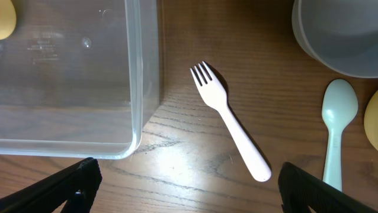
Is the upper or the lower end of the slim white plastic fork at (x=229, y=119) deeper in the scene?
lower
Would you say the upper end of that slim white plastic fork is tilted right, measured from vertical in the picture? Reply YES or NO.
NO
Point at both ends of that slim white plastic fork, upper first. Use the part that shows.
(x=196, y=65) and (x=266, y=180)
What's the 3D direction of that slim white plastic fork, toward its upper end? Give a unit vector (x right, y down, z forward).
[-0.53, -0.83, -0.15]
